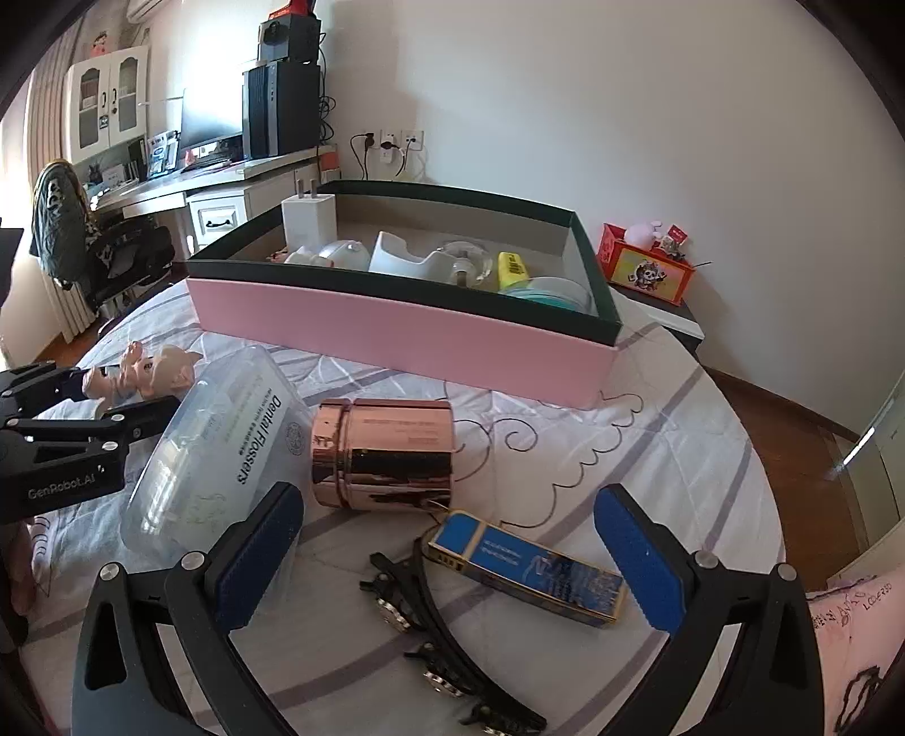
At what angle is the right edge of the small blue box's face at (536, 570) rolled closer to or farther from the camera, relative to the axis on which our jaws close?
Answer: Farther from the camera by 2 deg.
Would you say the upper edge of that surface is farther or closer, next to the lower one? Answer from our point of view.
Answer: Farther.
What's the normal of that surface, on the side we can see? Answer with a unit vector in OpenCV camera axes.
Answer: x=0.05, y=-0.75, z=-0.66
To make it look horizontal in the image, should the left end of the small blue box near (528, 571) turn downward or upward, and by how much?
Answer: Turn it downward by 23 deg.
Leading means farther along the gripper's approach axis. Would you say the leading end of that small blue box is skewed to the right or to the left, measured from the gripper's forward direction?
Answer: To the left.
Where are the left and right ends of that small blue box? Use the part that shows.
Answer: (436, 527) and (622, 606)
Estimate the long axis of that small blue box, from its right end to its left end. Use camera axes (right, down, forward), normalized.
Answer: x=-0.88, y=-0.34, z=0.33
